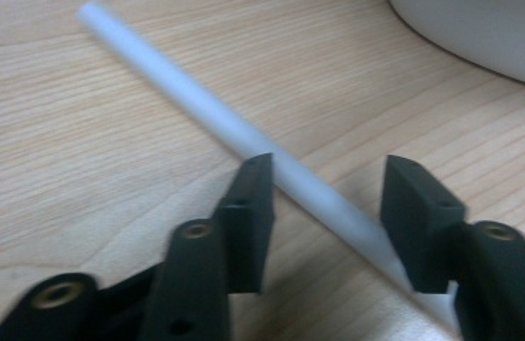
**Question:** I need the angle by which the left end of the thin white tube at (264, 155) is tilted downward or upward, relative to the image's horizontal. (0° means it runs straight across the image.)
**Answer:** Upward by 39°

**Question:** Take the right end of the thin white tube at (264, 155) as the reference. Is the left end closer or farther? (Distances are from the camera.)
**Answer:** Farther

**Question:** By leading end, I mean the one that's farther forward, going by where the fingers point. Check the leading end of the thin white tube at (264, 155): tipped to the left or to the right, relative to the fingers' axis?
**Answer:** To the left

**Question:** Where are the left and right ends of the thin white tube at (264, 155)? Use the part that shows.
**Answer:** (81, 7) and (419, 280)

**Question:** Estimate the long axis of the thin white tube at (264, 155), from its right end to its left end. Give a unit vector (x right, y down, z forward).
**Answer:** [-0.74, -0.61, 0.26]

